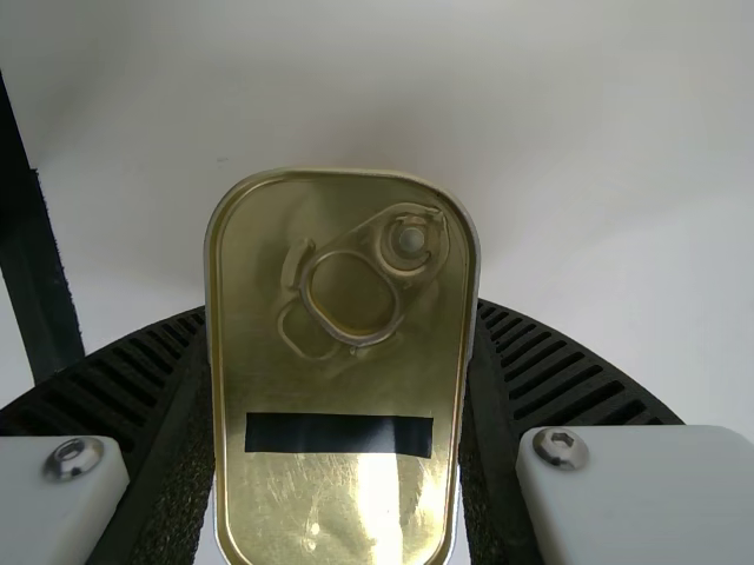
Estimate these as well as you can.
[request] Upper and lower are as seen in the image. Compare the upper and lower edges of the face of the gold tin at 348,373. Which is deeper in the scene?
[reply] The lower edge
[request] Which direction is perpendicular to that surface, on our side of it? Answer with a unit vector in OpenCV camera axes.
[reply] x=0.04, y=0.13, z=-0.99
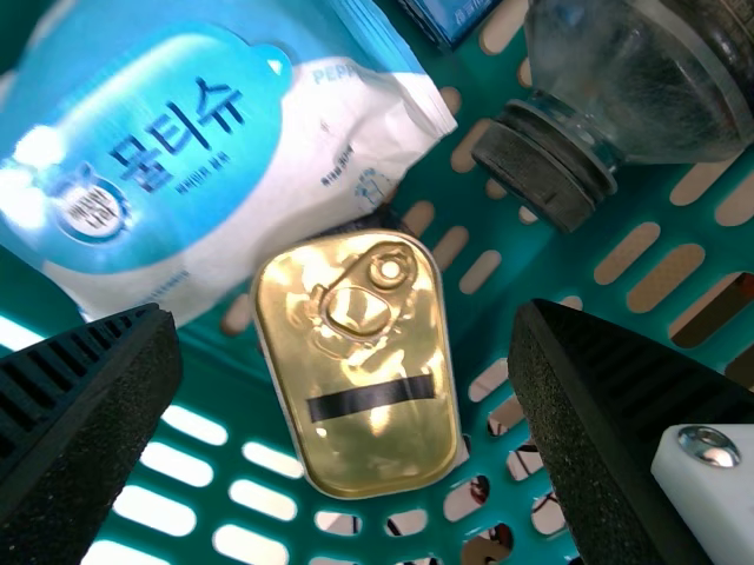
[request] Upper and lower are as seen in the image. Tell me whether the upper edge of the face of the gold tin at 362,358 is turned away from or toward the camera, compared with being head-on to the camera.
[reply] Toward the camera
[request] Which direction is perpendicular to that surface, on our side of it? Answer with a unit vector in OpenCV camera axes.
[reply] x=0.10, y=0.41, z=-0.91
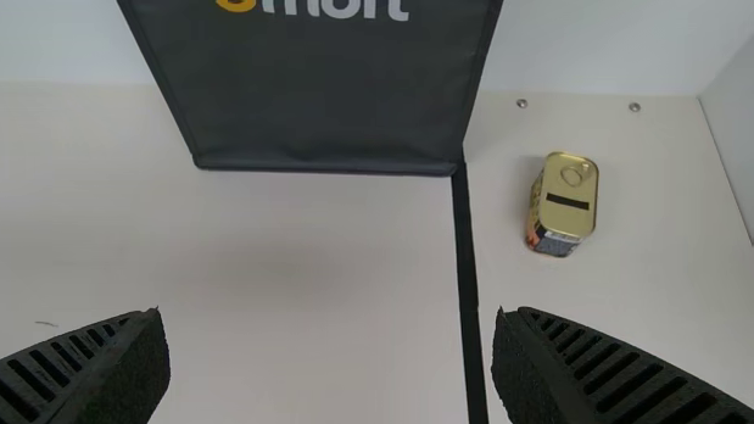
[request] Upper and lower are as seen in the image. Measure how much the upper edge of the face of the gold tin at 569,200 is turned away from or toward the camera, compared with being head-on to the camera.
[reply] 34 degrees away from the camera
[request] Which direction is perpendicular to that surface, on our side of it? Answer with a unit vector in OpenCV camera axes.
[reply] x=0.04, y=-0.52, z=-0.85
